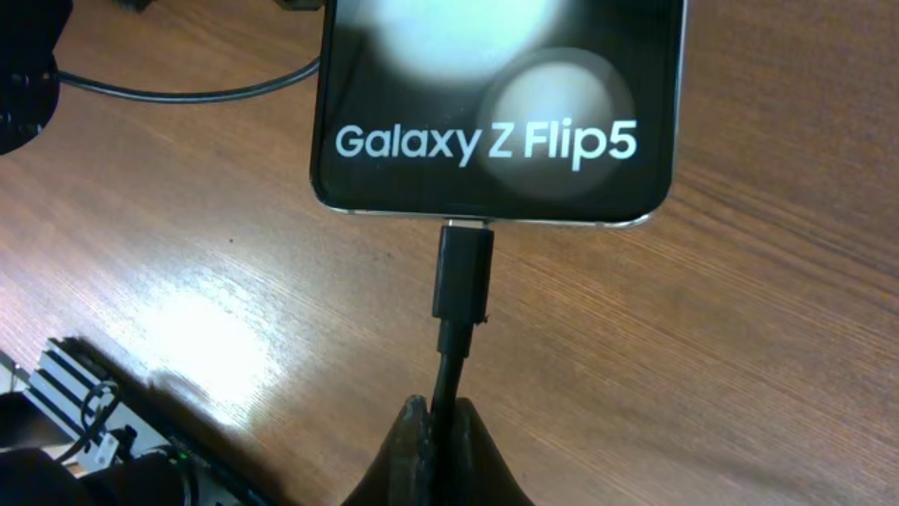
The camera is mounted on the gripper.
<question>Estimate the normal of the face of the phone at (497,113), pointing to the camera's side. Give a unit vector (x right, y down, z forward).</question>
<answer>(-0.20, -0.02, -0.98)</answer>
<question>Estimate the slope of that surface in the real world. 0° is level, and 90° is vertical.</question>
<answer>8 degrees.</answer>
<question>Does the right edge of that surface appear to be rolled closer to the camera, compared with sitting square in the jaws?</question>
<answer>Yes.</answer>
